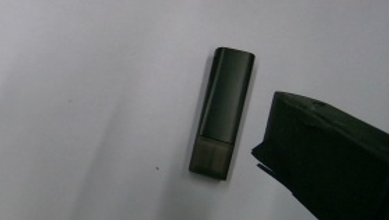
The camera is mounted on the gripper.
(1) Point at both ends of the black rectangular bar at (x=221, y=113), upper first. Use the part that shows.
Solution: (x=234, y=49) and (x=208, y=175)
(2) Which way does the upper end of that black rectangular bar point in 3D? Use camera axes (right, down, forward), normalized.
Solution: (0.21, -0.94, 0.28)
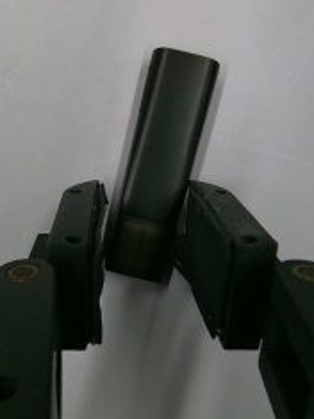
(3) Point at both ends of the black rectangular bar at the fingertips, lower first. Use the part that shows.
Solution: (x=134, y=276) and (x=186, y=52)
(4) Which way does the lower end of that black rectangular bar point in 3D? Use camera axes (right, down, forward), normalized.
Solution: (-0.23, 0.97, 0.05)
